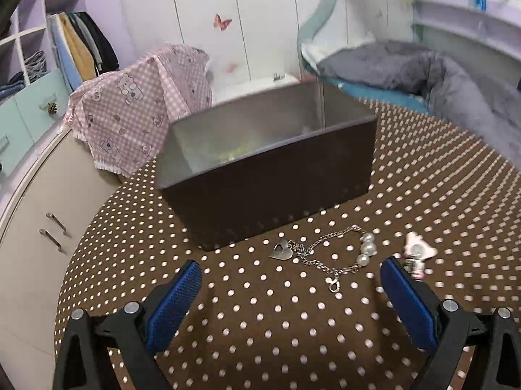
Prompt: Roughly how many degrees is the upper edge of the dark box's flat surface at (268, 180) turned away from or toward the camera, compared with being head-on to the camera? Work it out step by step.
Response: Normal (right, down, forward): (0.25, 0.65, -0.72)
Result: toward by 39 degrees

